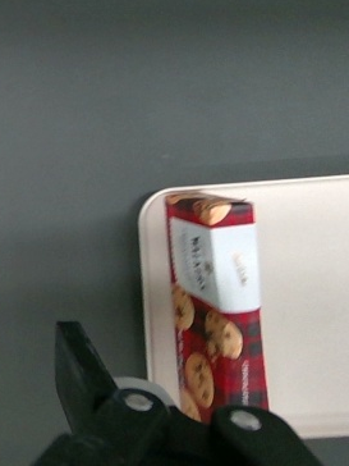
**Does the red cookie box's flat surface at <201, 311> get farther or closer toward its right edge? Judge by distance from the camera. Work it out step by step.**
Normal (right, down, forward): [-0.91, 0.12, -0.40]
Result: closer

